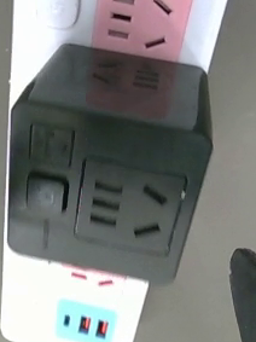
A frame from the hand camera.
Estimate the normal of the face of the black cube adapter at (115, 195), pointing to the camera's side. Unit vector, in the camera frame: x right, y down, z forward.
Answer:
x=-0.11, y=0.47, z=-0.87
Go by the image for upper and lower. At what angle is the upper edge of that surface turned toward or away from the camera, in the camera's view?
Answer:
31 deg toward
